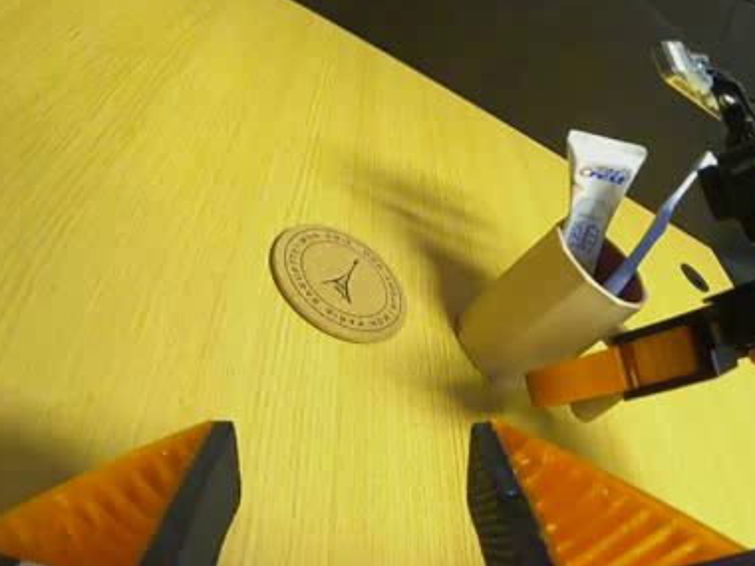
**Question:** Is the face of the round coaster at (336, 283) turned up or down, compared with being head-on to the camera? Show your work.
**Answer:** Normal (right, down, forward): (0.58, -0.53, -0.61)
Result: up

